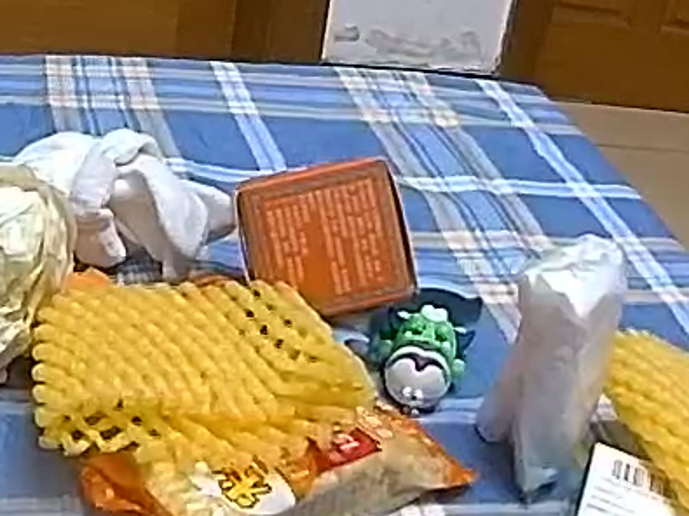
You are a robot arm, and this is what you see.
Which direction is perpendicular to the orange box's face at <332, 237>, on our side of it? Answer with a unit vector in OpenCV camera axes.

x=0.11, y=0.09, z=-0.99

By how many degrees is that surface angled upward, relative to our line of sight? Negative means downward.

-4

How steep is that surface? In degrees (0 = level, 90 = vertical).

64 degrees.

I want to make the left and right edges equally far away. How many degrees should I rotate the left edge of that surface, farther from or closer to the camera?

Turn it farther from the camera by 6 degrees.

